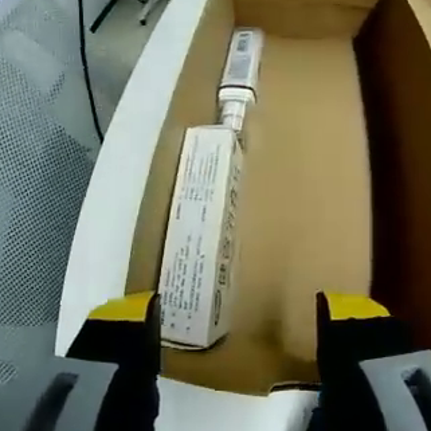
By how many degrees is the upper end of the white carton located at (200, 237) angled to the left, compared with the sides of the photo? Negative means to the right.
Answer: -6
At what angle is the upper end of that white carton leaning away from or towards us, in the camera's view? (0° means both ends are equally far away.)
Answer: 10 deg away
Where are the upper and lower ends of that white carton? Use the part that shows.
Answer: (213, 126) and (191, 348)
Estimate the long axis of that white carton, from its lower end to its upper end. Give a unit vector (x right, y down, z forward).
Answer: (0.09, -0.97, 0.23)
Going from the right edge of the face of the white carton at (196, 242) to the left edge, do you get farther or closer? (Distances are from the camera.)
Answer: farther
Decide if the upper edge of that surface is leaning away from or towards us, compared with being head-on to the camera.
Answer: away
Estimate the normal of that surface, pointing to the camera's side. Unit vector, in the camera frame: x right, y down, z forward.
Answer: (-0.14, -0.27, -0.95)
